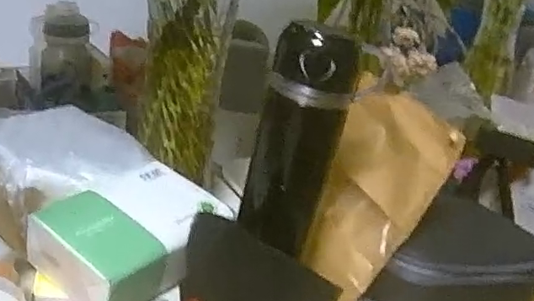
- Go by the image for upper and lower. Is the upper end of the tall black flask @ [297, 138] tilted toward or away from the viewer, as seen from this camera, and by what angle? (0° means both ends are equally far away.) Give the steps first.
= Ends: upper [322, 26]; lower [268, 249]
Axis, lower to upper (right, down, forward): (0.22, -0.90, -0.37)
Result: 21° toward the viewer
